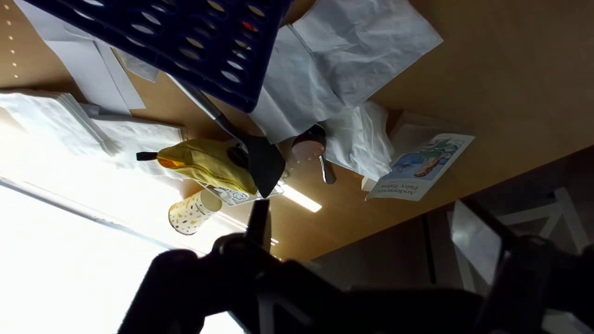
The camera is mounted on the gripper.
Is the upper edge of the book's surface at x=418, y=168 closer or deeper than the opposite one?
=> closer
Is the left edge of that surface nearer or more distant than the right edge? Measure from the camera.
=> nearer
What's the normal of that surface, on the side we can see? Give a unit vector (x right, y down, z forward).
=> [0.09, 0.80, -0.60]
